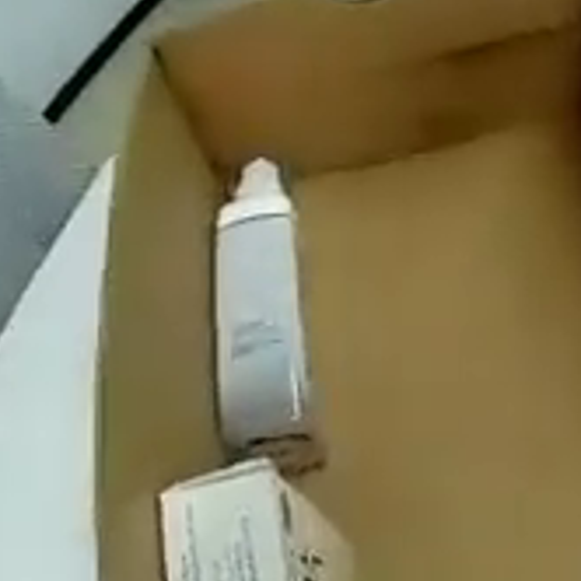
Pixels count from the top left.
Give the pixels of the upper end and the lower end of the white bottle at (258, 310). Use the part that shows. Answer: (255, 159) and (268, 461)
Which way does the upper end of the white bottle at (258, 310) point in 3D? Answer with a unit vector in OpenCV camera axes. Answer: x=-0.06, y=-0.81, z=0.58
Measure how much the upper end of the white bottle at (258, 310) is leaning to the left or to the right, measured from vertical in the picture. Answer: left by 2°
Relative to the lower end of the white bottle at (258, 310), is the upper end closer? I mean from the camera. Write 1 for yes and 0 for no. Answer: 0
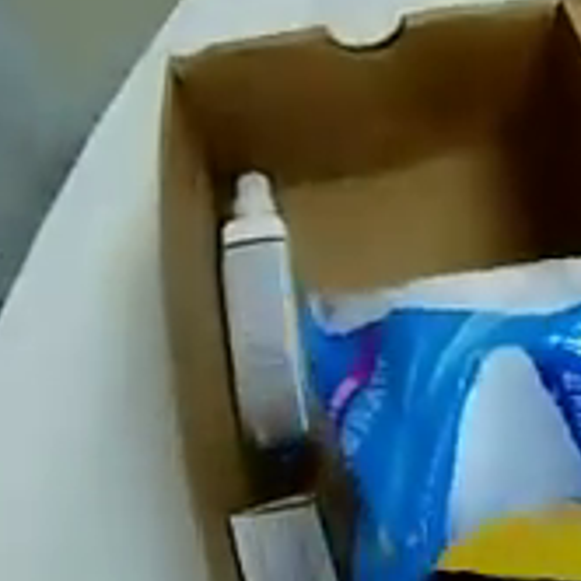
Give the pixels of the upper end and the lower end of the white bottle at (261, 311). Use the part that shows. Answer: (251, 173) and (279, 449)
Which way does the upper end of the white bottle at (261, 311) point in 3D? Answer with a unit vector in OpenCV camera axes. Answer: x=-0.09, y=-0.91, z=0.41
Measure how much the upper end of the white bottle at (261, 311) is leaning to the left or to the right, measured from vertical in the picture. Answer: left by 6°
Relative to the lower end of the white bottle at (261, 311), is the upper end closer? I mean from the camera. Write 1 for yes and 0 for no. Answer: 0
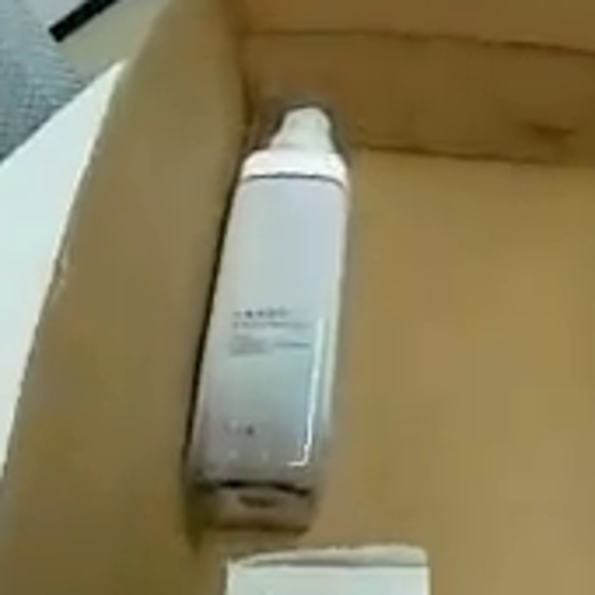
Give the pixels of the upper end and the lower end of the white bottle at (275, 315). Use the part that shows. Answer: (306, 108) and (249, 526)
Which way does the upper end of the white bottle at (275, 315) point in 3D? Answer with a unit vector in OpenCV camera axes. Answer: x=0.10, y=-0.82, z=0.56
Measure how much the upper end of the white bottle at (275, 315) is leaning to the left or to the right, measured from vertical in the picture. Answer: right by 8°
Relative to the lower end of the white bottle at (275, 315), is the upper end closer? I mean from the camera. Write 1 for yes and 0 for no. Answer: 0
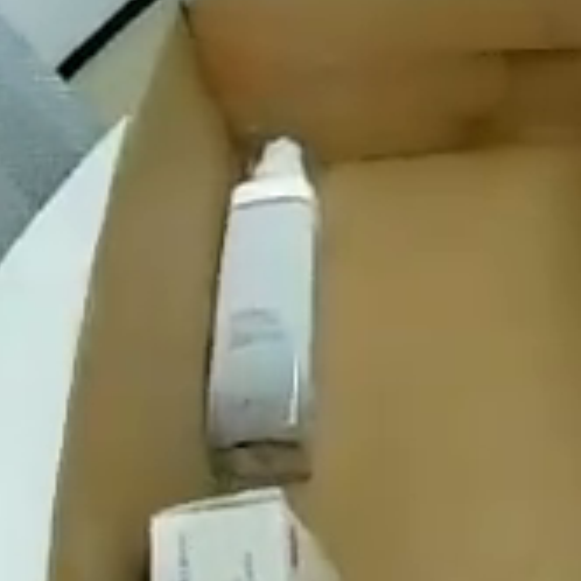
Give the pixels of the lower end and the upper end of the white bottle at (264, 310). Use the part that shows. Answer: (253, 481) and (280, 141)
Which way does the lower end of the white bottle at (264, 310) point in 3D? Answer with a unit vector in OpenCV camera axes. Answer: x=-0.05, y=0.83, z=-0.55
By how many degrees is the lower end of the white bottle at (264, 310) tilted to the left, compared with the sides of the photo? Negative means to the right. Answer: 5
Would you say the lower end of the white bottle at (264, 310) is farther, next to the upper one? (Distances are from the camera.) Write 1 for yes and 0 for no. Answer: 0
